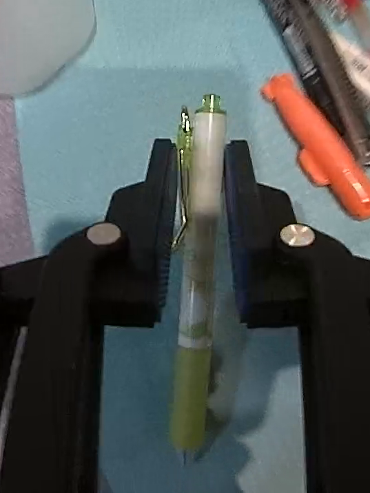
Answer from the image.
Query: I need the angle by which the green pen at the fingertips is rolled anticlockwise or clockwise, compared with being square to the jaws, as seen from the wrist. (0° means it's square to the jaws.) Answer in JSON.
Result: {"direction": "clockwise", "degrees": 5}
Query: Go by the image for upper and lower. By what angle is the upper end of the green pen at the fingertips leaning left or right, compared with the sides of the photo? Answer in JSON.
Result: {"direction": "right", "degrees": 4}
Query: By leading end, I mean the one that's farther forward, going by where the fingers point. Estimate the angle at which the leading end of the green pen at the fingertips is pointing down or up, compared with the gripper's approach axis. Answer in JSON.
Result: {"direction": "up", "degrees": 49}
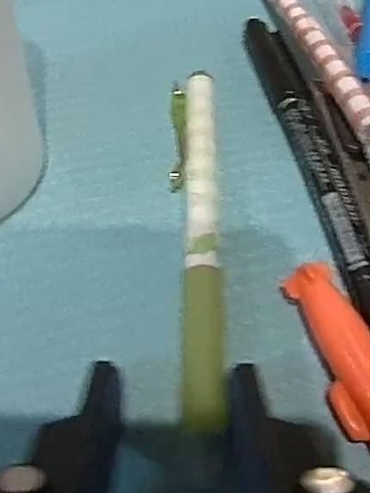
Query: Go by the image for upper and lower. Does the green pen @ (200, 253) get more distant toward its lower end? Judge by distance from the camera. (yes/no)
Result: no
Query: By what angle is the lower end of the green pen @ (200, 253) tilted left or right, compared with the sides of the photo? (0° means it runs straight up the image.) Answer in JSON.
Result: {"direction": "right", "degrees": 2}
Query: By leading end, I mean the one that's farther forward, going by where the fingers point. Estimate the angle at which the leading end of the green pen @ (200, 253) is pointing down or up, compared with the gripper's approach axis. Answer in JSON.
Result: {"direction": "up", "degrees": 45}
